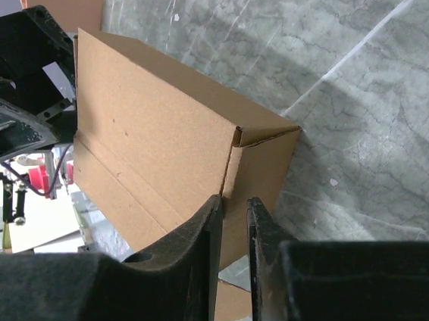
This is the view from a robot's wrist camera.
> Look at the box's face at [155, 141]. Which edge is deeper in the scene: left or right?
Left.
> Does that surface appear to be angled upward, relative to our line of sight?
No.
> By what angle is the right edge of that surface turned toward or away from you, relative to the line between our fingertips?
41° toward.
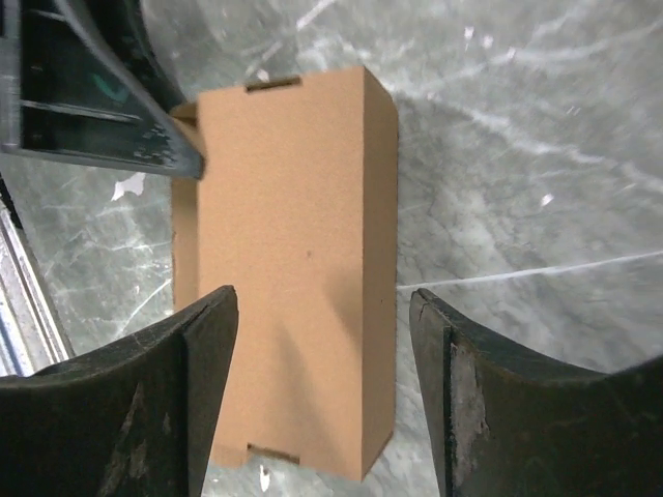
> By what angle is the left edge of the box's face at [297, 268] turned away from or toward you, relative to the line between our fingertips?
23° away.
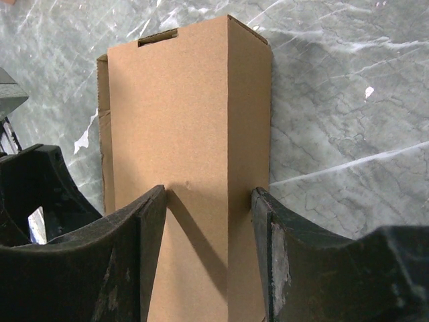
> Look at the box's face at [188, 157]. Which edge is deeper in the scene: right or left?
Left.
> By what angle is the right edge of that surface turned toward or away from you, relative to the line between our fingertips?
31° toward.
